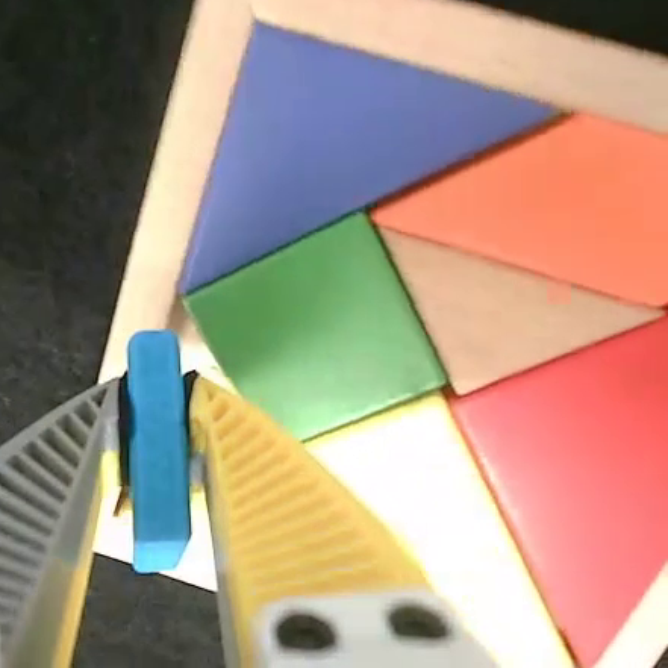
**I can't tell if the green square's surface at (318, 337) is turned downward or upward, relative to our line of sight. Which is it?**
Down.

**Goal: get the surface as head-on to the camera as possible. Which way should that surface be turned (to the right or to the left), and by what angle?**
Turn it left by 3°.

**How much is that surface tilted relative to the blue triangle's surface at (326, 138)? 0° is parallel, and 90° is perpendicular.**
4°.

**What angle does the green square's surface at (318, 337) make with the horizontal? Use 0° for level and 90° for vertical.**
1°.

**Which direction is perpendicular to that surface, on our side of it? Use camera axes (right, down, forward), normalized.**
(0.07, 0.35, -0.93)

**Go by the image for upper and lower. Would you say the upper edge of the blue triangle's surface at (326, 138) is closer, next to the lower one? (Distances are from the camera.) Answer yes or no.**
Yes.

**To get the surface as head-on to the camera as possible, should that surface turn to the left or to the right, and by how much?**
Turn it left by 5°.

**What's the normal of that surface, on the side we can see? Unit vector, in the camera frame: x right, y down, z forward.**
(0.09, 0.42, -0.90)

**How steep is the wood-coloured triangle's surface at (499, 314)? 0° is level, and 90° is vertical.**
1°.

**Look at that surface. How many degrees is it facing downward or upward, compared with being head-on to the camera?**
Down by 19°.

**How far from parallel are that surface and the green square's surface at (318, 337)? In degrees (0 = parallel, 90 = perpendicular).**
1°.

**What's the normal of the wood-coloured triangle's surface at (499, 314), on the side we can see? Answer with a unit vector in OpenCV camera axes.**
(0.07, 0.35, -0.94)

